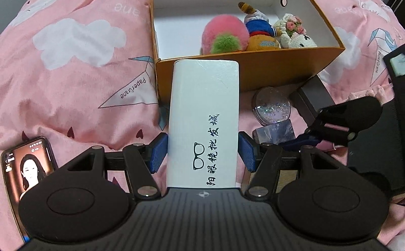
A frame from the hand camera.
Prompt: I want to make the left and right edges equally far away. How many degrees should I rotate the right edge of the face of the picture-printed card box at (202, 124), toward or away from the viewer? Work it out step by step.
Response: Normal (right, down, forward): x=-0.06, y=-0.09, z=-0.99
Result: Turn it away from the viewer by 3 degrees

